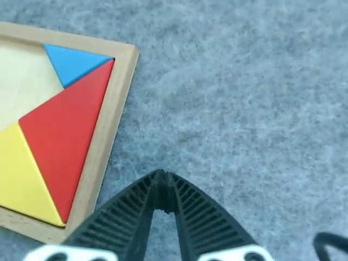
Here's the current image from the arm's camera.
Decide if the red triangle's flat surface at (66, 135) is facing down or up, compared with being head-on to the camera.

Up.

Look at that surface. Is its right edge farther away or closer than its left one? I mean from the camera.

Closer.

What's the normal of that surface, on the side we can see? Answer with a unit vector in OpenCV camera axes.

(-0.17, -0.14, -0.98)

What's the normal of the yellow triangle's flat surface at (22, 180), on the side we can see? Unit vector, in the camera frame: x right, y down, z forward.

(-0.19, -0.13, -0.97)

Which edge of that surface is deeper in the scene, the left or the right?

Left.

